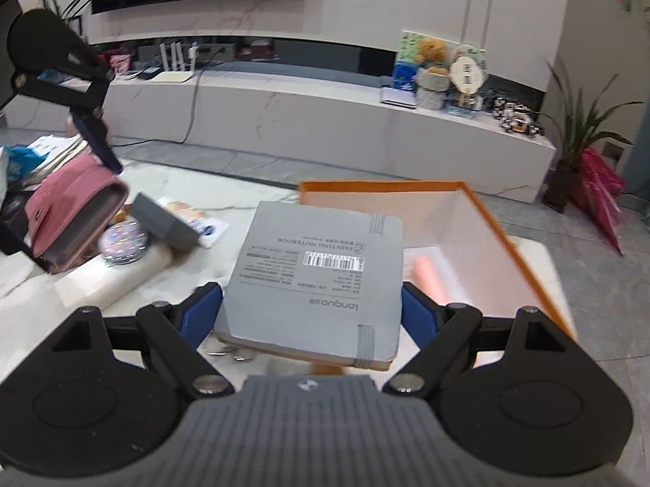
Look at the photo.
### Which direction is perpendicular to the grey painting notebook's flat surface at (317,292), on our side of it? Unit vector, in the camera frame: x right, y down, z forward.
(-0.02, -0.54, -0.84)

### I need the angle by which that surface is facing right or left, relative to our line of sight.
2 degrees left

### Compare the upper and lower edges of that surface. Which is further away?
upper

